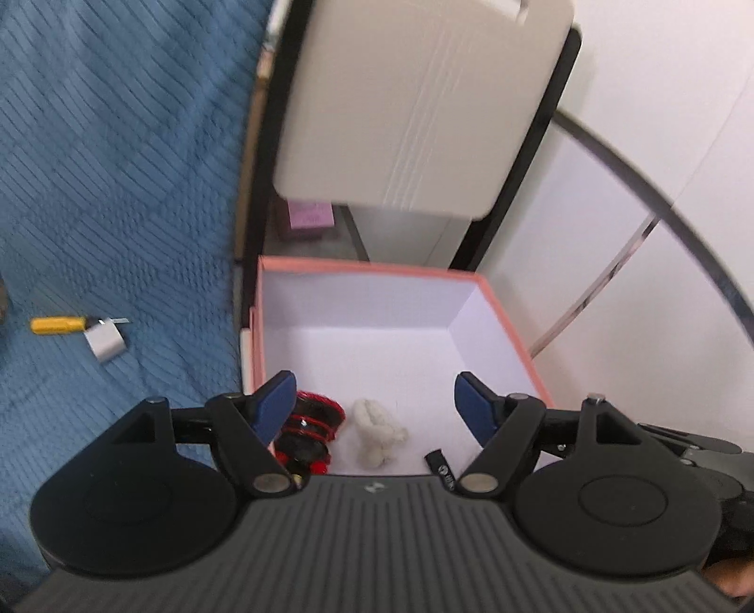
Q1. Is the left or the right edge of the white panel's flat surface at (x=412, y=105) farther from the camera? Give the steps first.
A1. Normal (right, down, forward): [0.35, 0.70, -0.63]
Result: right

